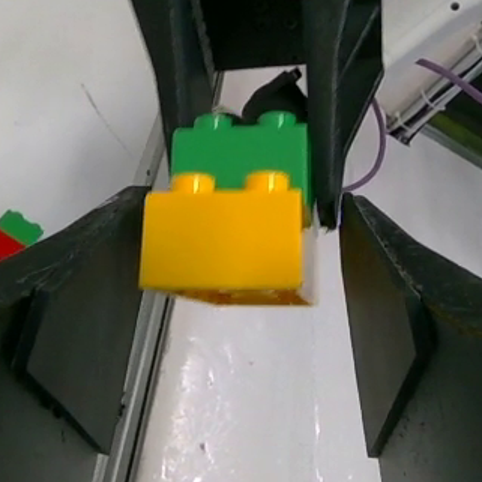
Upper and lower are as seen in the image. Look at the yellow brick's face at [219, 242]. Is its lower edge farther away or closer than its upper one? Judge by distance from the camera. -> Closer.
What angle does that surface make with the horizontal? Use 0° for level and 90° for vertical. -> 45°.
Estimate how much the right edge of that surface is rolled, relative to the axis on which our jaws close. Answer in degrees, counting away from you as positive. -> -6
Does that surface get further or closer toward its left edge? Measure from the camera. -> Further.
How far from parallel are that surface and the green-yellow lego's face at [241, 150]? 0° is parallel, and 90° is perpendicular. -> 3°.
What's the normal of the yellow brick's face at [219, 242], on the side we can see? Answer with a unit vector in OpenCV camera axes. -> [-0.14, -0.20, -0.97]
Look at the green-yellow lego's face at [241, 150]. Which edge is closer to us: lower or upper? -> Lower.
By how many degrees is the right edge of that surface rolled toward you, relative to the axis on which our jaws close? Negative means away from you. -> 6
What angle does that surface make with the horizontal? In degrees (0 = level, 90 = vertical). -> 43°.
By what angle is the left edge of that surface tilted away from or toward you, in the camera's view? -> Away by 9°.
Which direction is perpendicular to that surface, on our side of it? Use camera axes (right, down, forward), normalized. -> [-0.14, -0.26, -0.95]
